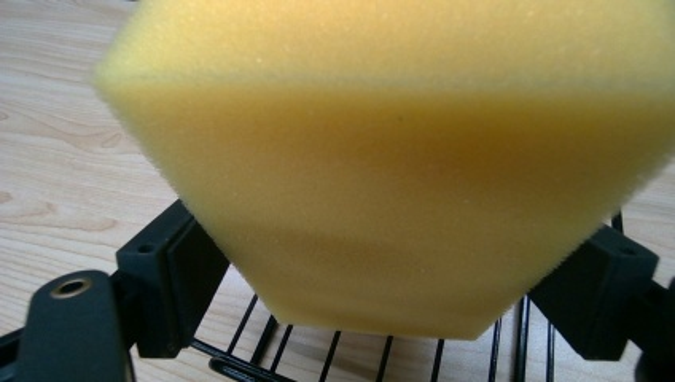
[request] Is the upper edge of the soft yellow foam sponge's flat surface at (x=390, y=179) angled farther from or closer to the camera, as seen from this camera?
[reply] Closer
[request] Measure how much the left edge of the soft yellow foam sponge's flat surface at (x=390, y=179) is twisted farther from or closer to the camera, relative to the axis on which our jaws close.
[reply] Farther by 7 degrees
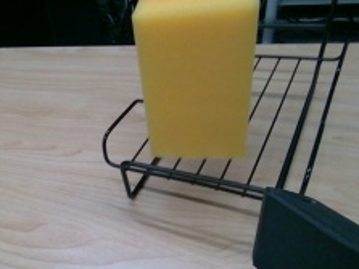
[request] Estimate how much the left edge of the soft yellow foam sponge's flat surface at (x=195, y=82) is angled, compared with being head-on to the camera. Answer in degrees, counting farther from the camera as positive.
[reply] 5
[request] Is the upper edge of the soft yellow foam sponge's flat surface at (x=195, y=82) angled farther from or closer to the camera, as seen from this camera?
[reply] Closer
